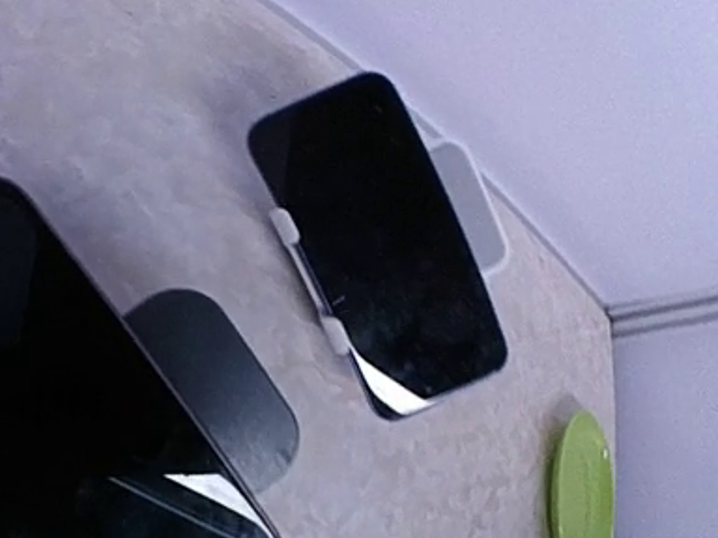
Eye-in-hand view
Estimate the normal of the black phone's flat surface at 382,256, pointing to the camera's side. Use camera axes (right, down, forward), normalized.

x=0.17, y=0.08, z=-0.98

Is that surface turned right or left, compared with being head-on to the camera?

right

